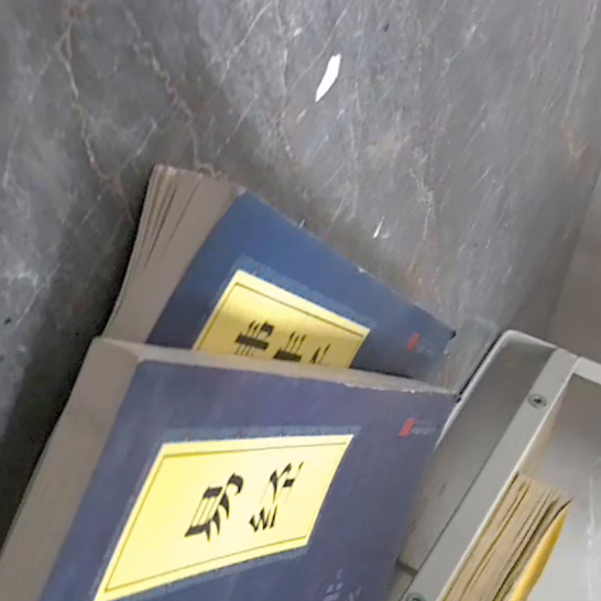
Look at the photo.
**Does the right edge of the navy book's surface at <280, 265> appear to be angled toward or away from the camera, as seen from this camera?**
Away

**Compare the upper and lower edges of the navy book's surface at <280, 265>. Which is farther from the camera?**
Lower

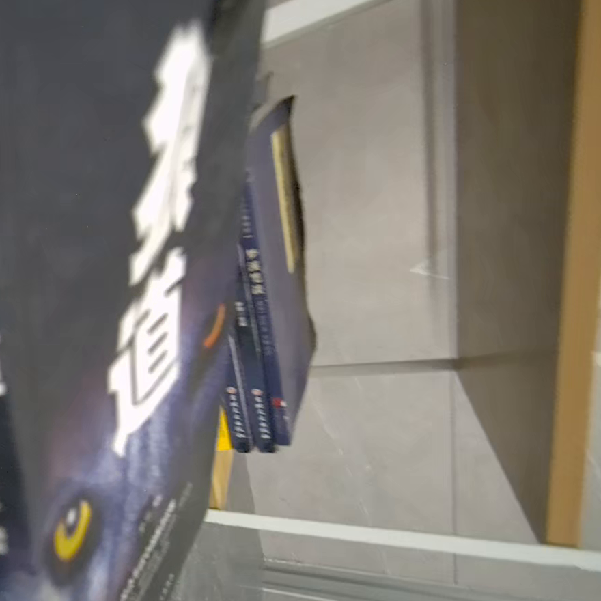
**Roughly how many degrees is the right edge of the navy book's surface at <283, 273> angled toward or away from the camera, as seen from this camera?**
79 degrees away

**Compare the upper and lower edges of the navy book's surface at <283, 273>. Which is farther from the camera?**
Upper

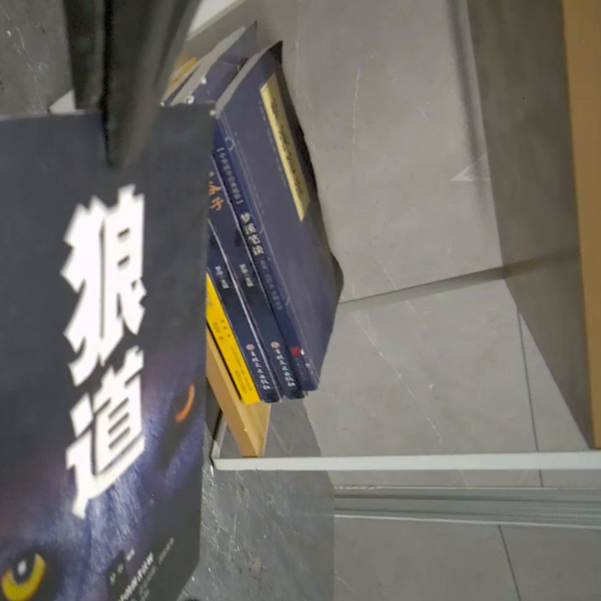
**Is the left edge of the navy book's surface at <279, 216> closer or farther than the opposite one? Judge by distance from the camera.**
Closer

